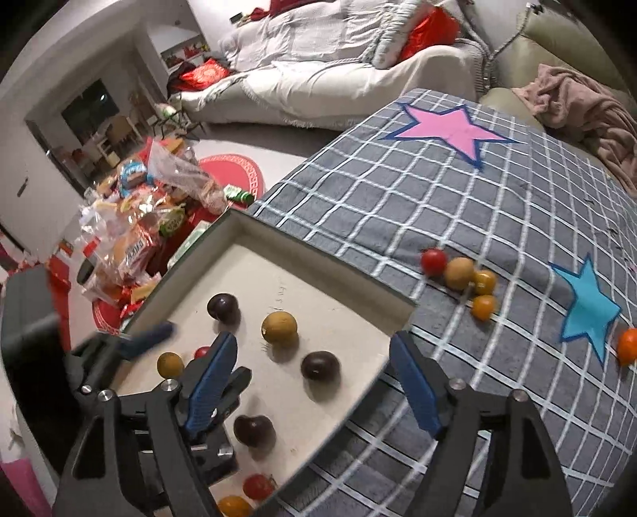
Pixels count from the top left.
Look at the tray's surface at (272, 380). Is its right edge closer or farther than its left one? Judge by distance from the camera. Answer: Closer.
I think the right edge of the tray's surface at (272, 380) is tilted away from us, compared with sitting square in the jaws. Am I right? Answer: No.
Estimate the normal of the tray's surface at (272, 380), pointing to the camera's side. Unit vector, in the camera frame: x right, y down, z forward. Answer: (-0.21, -0.55, -0.81)
